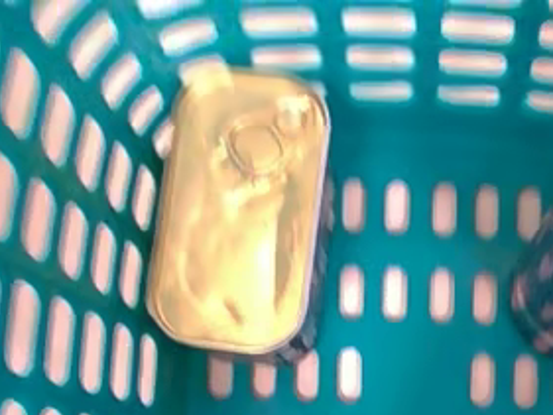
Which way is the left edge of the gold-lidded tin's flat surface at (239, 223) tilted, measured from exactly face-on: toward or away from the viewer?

away

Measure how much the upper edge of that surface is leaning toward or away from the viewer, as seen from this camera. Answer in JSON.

{"direction": "away", "degrees": 22}

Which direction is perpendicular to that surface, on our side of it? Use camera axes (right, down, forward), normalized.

x=-0.13, y=-0.39, z=-0.91

